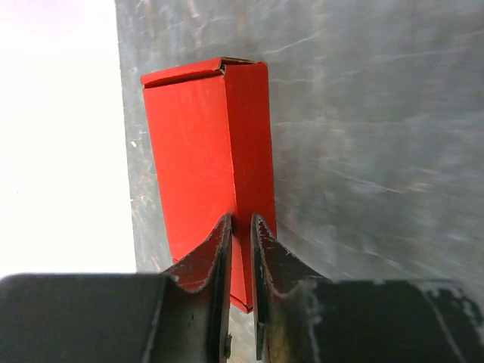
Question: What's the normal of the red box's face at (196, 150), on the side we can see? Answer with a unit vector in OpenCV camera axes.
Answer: [-0.76, 0.28, -0.59]

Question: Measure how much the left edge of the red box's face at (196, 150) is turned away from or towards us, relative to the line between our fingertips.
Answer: away by 49°

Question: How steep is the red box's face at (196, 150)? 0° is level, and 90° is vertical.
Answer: 1°

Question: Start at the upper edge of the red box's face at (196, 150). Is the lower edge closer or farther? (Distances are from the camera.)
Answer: farther

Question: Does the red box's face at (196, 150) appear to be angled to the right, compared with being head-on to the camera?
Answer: no

